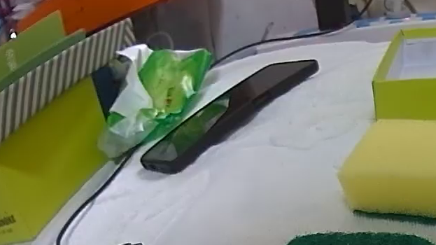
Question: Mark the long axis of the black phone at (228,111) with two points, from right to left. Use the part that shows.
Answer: (313,56) and (148,174)

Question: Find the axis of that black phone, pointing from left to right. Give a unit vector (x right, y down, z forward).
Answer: x=0.75, y=-0.51, z=0.41

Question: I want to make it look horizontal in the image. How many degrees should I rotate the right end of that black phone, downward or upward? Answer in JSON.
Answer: {"turn": "down", "degrees": 36}

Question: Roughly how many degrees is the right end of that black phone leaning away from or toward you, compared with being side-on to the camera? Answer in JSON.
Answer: {"direction": "away", "degrees": 28}

